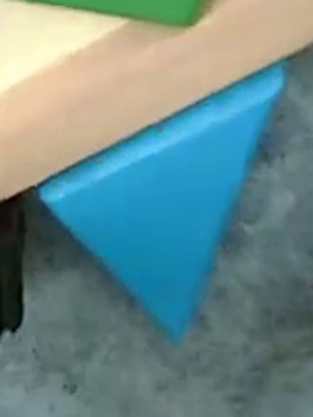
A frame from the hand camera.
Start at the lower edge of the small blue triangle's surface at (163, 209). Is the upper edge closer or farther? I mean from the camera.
closer
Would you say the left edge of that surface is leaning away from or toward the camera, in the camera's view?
toward
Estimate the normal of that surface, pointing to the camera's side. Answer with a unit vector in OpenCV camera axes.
[0.10, 0.67, -0.73]
